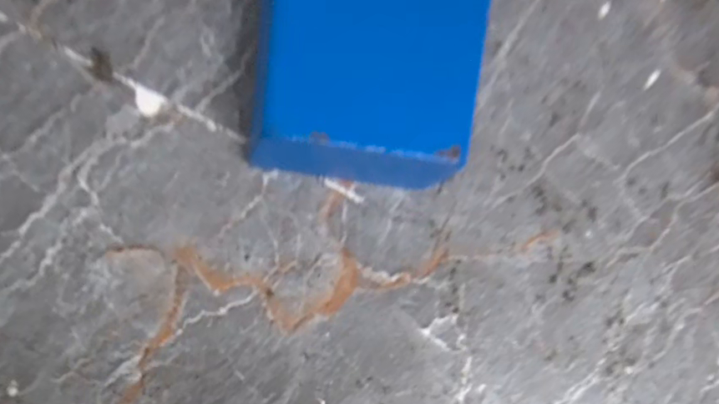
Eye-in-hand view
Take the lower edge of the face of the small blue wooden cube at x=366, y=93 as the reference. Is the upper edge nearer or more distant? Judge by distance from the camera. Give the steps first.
Normal (right, down, forward): (0.29, -0.18, -0.94)
Result: more distant
